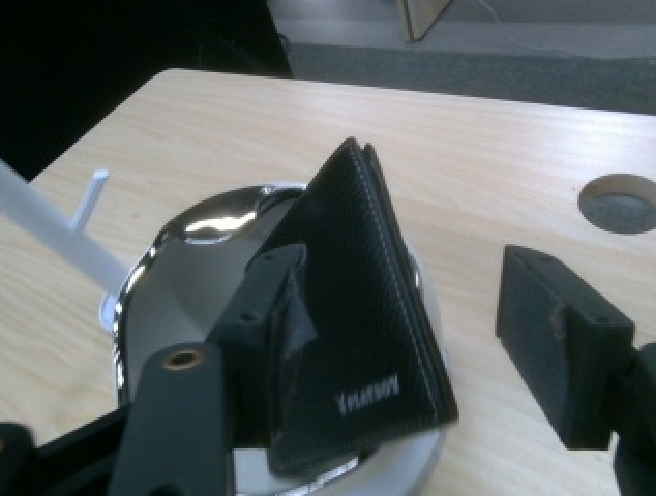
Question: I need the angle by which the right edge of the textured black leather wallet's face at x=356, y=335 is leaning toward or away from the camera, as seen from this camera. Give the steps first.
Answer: Normal (right, down, forward): [-0.71, -0.07, -0.70]
Result: 42° toward the camera

